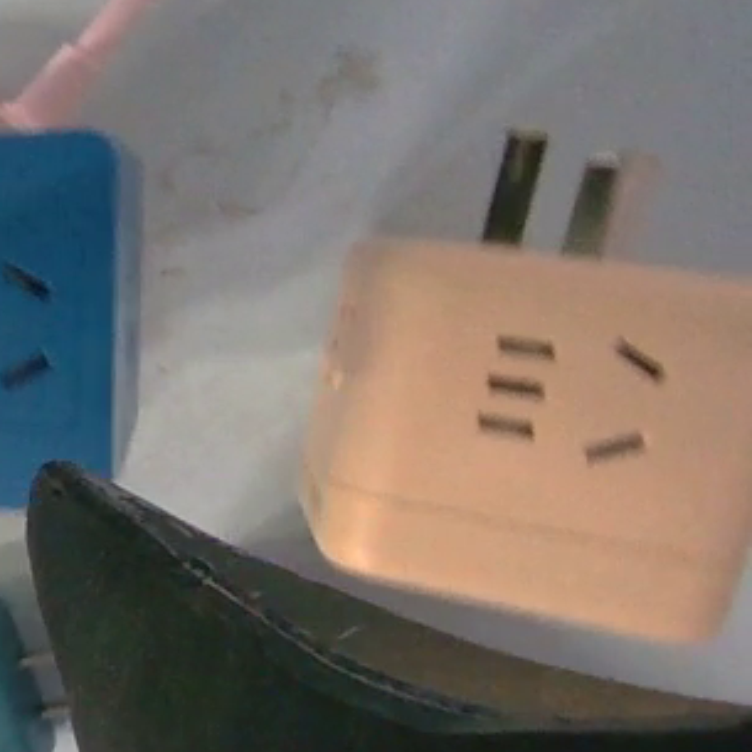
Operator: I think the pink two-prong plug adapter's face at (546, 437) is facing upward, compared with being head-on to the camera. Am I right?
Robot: no
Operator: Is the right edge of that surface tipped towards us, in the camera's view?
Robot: no
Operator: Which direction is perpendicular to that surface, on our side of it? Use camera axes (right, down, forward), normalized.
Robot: (0.14, 0.13, -0.98)
